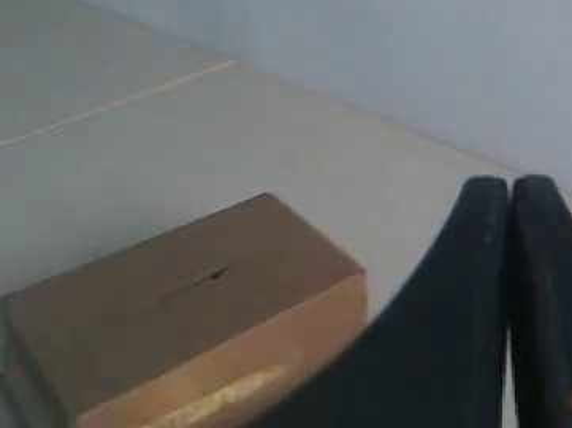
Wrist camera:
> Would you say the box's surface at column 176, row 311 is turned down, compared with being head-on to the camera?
no
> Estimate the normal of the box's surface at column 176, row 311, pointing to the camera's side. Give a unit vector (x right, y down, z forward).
(-0.07, -0.83, -0.56)
